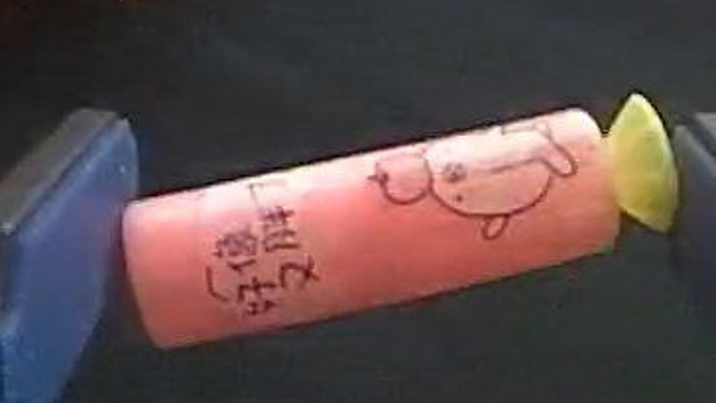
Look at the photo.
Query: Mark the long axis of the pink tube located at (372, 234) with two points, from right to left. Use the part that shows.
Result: (614, 176) and (129, 284)
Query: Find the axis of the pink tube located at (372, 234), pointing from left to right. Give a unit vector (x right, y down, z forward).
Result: [0.97, -0.22, 0.11]
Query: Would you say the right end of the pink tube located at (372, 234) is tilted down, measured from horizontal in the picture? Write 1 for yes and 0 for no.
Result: 0
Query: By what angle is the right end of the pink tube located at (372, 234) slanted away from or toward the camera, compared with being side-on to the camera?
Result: Away from the camera by 7°.
